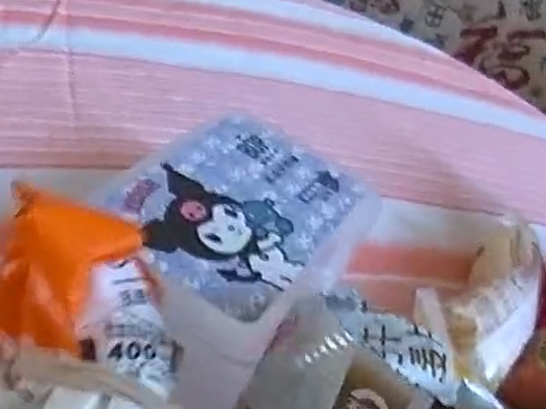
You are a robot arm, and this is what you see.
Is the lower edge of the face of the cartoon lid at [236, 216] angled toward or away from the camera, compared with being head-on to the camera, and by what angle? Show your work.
Normal (right, down, forward): [0.32, -0.75, -0.57]
Result: 51 degrees toward
